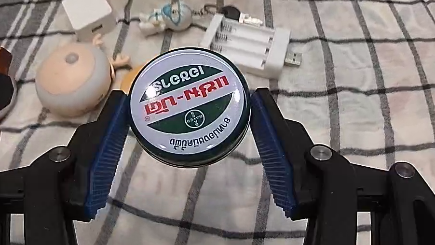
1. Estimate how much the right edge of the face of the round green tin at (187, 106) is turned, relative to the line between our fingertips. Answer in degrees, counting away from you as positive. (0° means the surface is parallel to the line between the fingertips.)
-6
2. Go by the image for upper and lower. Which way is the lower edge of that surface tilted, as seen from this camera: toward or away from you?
Toward.
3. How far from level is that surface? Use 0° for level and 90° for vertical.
9 degrees.
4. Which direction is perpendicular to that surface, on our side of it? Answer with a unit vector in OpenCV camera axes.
(-0.01, -0.27, -0.96)
